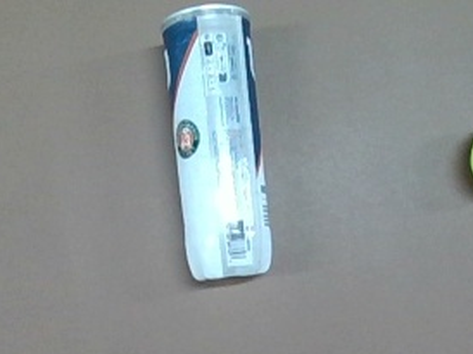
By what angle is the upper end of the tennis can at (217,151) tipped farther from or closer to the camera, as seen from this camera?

10° farther.

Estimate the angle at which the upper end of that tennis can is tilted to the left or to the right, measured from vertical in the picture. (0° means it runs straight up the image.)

5° left.

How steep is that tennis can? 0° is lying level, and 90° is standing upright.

0°.

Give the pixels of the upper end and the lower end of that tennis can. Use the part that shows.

(203,5) and (229,279)

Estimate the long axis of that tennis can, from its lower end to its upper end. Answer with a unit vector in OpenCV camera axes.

x=-0.10, y=-0.99, z=0.13

